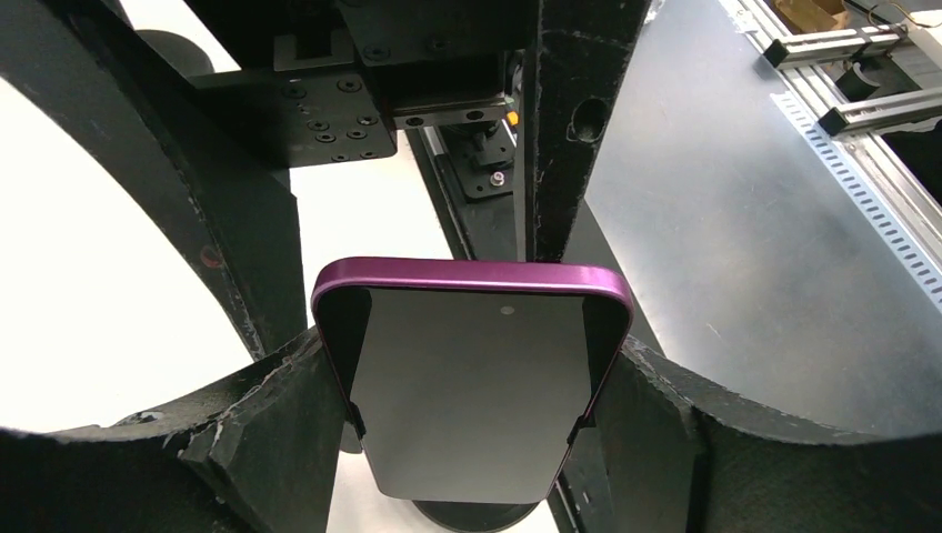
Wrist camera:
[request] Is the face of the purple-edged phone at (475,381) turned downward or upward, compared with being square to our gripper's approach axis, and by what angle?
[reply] 6 deg up
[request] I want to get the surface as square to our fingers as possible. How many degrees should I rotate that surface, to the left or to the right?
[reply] Turn it 1 deg right
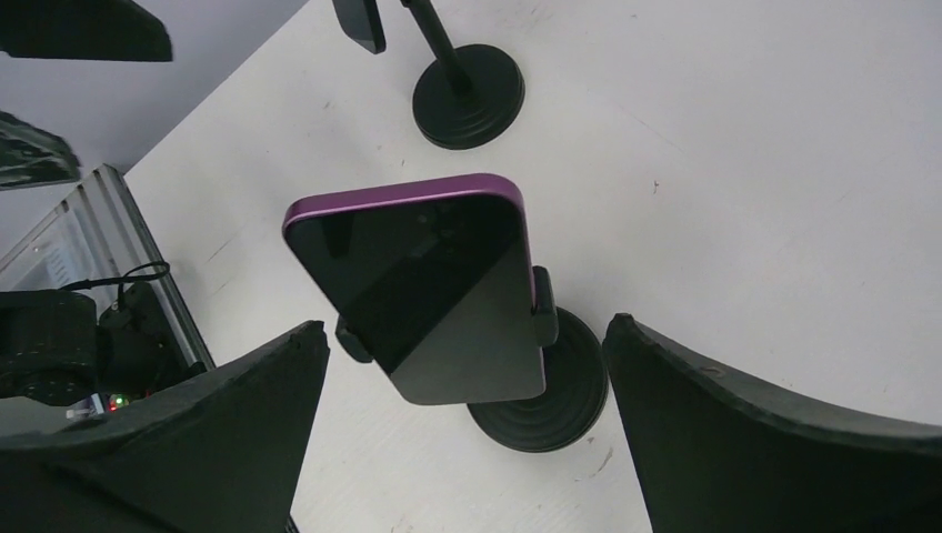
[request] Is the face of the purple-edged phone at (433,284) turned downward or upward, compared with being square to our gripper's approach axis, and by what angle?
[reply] 4 deg down
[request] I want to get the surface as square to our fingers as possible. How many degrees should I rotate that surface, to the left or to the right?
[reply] Turn it 2 deg left
